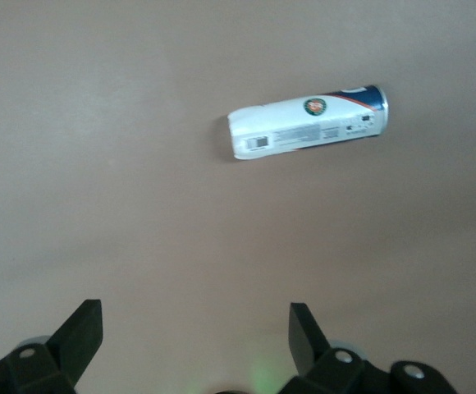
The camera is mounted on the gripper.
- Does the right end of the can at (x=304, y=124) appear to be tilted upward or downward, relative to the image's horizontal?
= upward
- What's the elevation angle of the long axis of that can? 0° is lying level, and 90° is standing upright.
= 0 deg
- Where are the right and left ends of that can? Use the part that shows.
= (x=388, y=107) and (x=231, y=138)
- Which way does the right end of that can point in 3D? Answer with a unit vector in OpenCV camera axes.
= [0.98, -0.18, 0.00]
